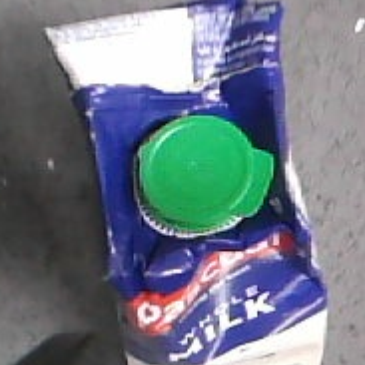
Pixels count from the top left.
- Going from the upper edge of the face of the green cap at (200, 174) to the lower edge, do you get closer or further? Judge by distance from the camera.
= closer
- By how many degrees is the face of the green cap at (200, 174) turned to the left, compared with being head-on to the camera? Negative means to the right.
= 7
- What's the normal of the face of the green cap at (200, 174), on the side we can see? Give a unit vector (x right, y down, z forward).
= x=-0.14, y=-0.25, z=-0.96
